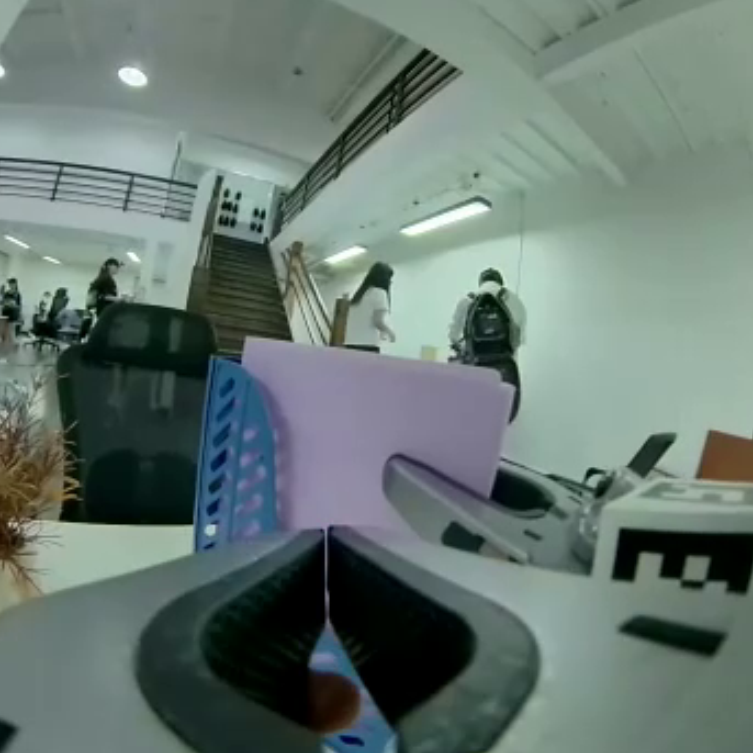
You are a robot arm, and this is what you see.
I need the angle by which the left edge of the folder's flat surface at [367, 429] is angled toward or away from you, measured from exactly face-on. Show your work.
Normal (right, down, forward): x=-0.44, y=-0.05, z=-0.89
Result: Away by 28 degrees.
